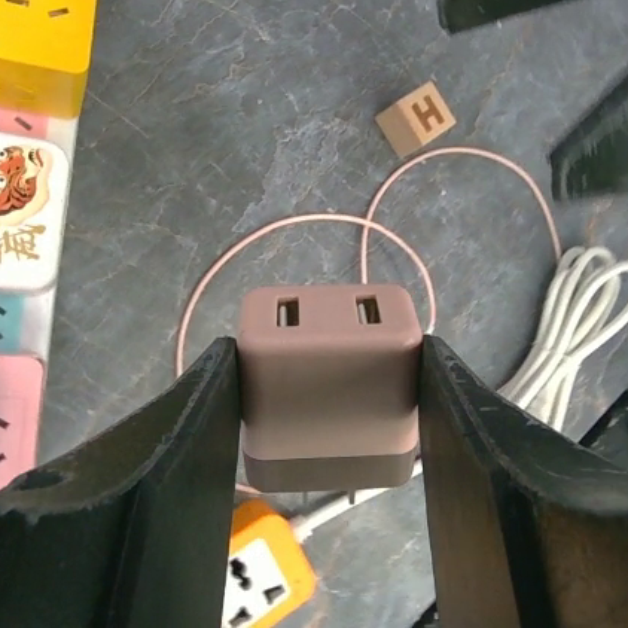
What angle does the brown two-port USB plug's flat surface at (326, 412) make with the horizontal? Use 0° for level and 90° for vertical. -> 35°.
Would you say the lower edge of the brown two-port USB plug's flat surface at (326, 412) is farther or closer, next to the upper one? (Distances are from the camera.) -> Farther.
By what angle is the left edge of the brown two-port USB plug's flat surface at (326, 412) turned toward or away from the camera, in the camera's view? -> Toward by 3°.
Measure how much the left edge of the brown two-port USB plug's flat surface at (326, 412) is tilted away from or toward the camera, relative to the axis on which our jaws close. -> Toward by 3°.
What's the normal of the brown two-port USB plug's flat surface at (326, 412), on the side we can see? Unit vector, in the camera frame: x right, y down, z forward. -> x=0.03, y=0.44, z=-0.90
